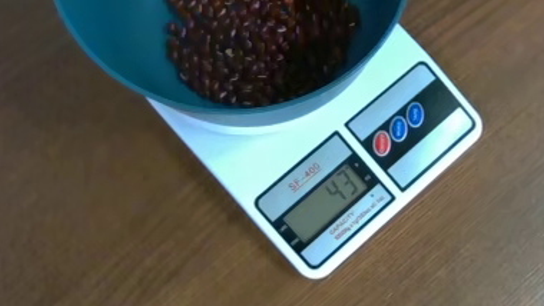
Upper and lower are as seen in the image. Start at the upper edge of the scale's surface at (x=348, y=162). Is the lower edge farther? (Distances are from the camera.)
no
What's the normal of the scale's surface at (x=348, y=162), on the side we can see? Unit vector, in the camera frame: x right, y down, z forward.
[-0.04, -0.21, -0.98]
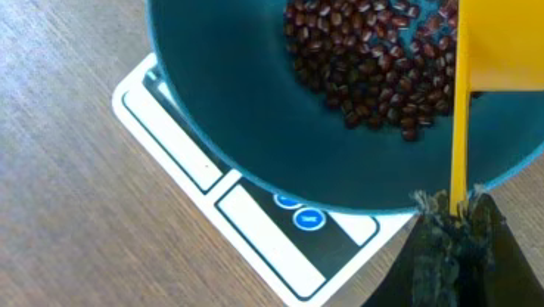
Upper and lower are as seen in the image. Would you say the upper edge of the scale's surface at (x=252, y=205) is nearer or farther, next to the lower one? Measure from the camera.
nearer
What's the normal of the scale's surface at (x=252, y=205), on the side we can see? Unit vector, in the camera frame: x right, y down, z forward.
[-0.41, 0.15, -0.90]
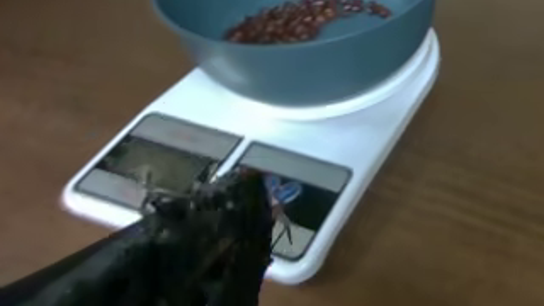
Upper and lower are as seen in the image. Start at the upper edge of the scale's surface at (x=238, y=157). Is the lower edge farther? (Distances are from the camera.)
no
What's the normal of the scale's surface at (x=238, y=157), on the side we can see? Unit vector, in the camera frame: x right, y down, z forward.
[-0.28, -0.59, -0.76]
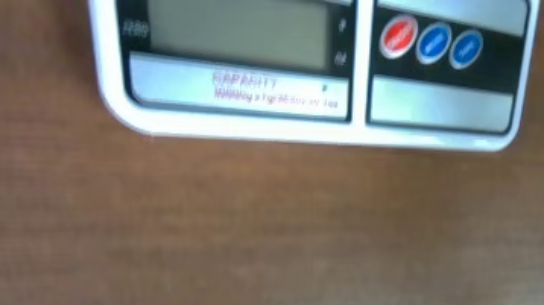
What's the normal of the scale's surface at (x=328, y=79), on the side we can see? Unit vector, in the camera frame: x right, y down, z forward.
[0.22, 0.15, -0.96]
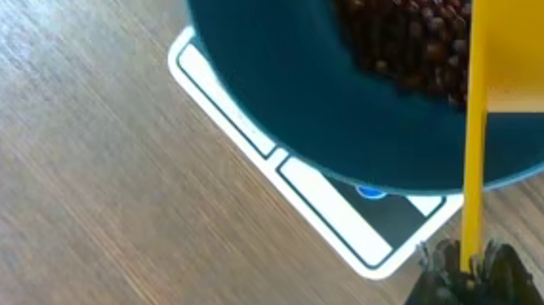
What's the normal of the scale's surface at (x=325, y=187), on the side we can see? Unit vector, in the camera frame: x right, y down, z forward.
[-0.53, 0.26, -0.81]
